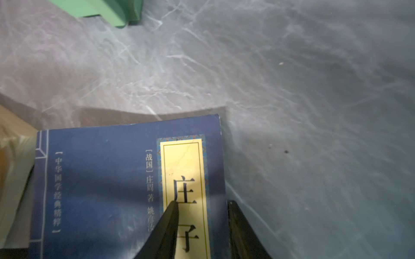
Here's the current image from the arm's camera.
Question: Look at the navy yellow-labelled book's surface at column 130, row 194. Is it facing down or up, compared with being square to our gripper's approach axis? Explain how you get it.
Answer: Normal (right, down, forward): x=-0.11, y=-0.08, z=-0.99
Fingers: x=-0.02, y=-0.46, z=0.89
Result: up

